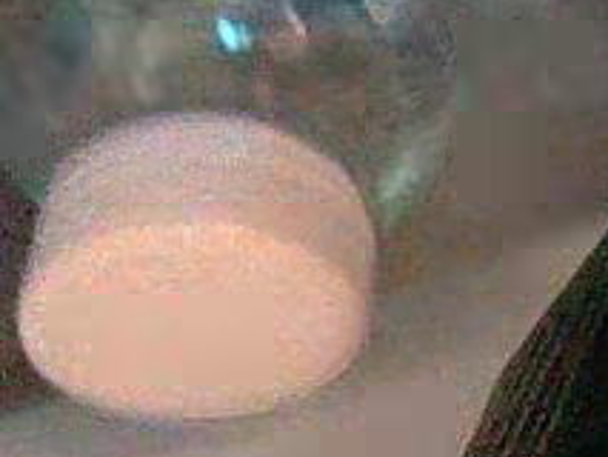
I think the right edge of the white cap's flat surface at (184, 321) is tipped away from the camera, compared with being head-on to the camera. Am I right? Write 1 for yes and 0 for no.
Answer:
0
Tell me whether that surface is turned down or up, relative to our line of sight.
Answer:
Down
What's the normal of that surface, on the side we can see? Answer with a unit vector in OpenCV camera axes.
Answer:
x=-0.12, y=0.57, z=-0.81
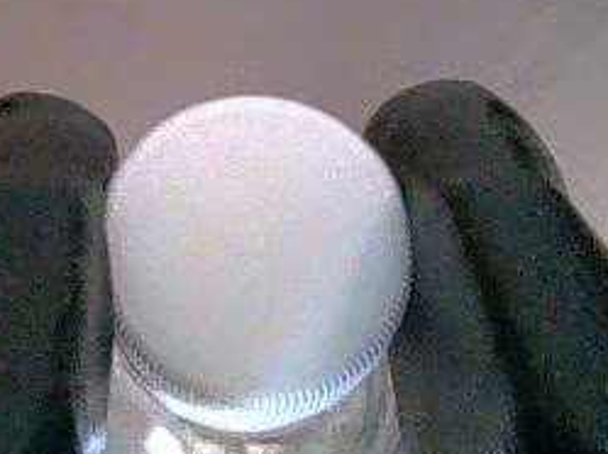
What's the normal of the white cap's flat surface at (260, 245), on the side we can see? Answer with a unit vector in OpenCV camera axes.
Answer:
x=0.08, y=-0.31, z=-0.95
